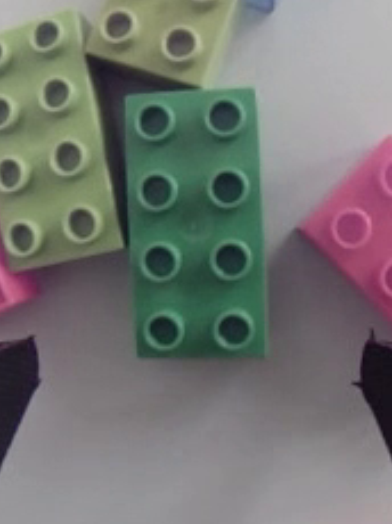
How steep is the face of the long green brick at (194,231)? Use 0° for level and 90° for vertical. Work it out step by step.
Normal (right, down, forward): (-0.13, 0.06, -0.99)
Up: (-0.12, 0.09, -0.99)
Result: 2°.
